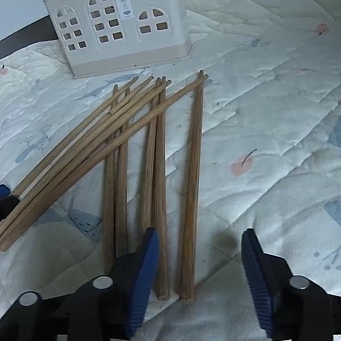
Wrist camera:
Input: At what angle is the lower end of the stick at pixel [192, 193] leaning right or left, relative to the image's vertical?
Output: 4° left.
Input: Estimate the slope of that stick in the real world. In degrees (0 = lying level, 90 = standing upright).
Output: 1°.
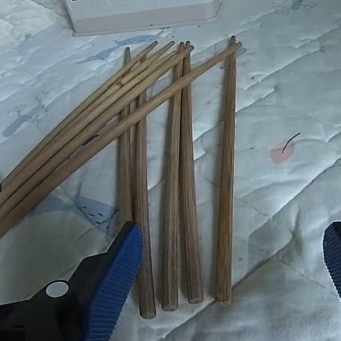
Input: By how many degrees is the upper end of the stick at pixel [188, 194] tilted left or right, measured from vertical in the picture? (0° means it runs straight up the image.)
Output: 2° left.
